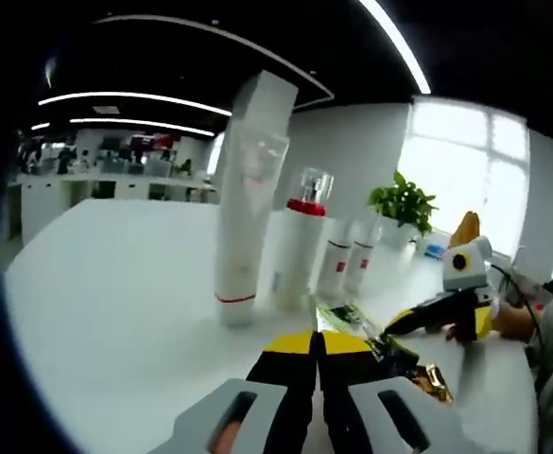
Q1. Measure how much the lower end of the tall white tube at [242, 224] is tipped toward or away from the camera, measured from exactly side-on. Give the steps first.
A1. Ends: lower [233, 325]; upper [264, 125]
Axis, upper to lower (right, down, forward): x=-0.18, y=0.97, z=0.16
Result: away from the camera by 13°

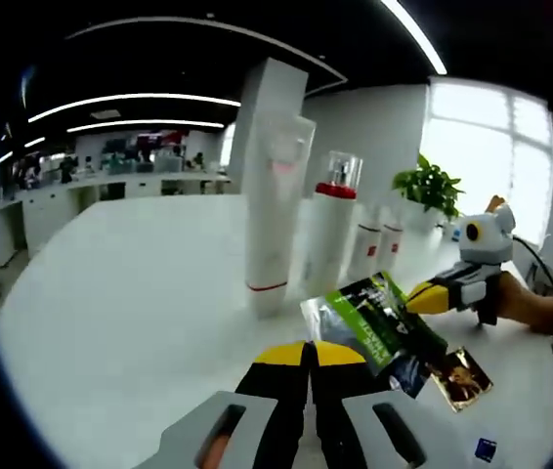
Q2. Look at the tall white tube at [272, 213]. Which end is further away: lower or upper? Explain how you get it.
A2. Ends: upper [284, 112]; lower [266, 316]
Axis, lower to upper (right, down, forward): x=0.08, y=-0.96, z=-0.27
Result: the lower end

